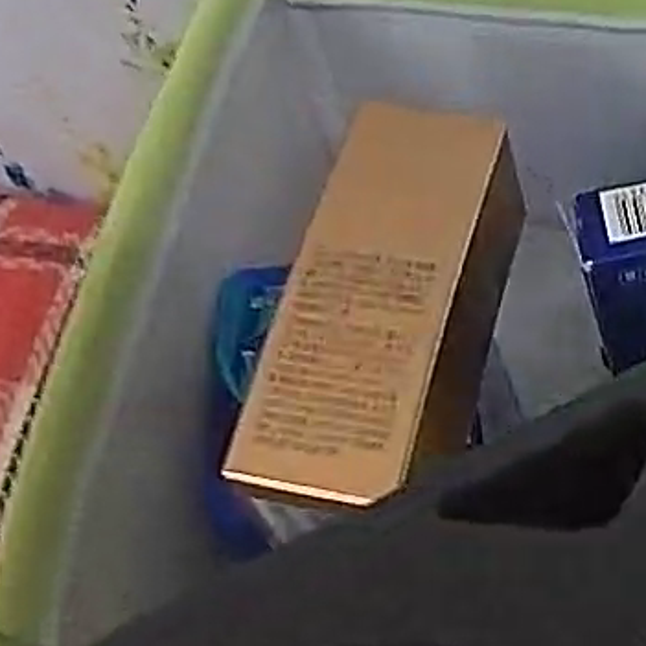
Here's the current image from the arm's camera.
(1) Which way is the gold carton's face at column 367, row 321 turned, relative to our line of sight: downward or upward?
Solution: Up.
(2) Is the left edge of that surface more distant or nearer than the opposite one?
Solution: More distant.
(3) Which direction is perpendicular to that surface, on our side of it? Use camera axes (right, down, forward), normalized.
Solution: x=-0.28, y=-0.59, z=-0.76
